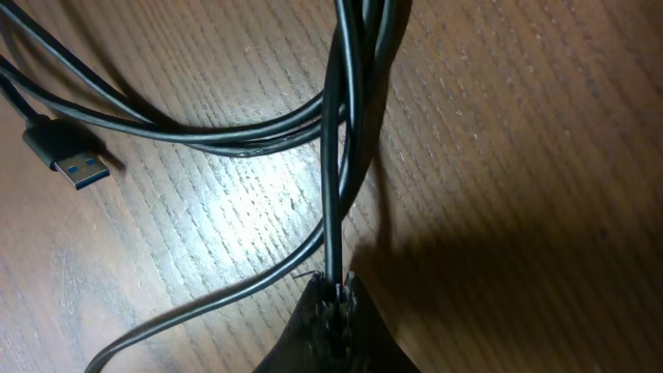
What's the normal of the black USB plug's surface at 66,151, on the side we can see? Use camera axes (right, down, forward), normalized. x=0.38, y=-0.42, z=-0.82
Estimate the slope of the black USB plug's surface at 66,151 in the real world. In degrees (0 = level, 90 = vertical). 54°
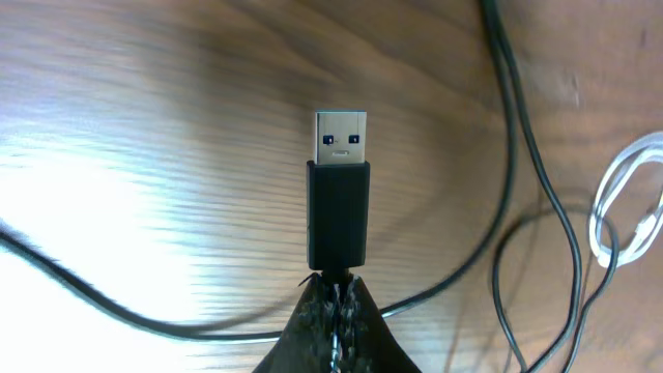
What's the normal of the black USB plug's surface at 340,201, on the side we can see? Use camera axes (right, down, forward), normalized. x=0.22, y=0.12, z=-0.97
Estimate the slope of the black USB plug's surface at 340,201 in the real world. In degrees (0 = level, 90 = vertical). 16°
